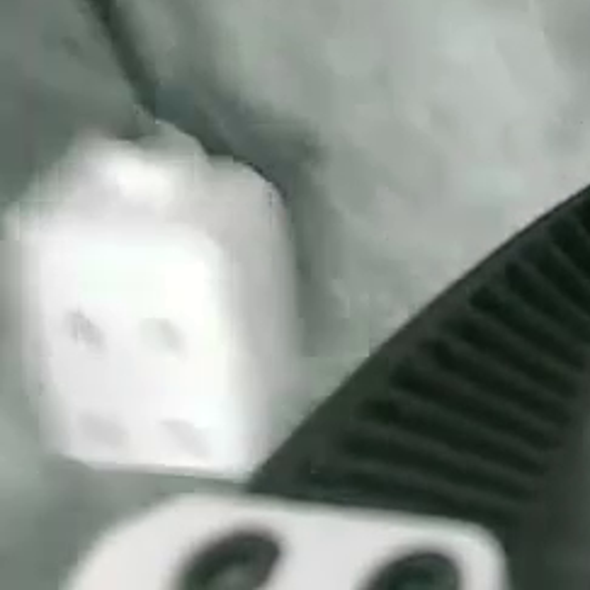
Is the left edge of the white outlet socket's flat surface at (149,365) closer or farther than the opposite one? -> Farther
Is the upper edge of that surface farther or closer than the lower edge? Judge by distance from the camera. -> Closer
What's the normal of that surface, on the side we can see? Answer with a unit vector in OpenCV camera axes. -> (-0.35, 0.66, -0.66)
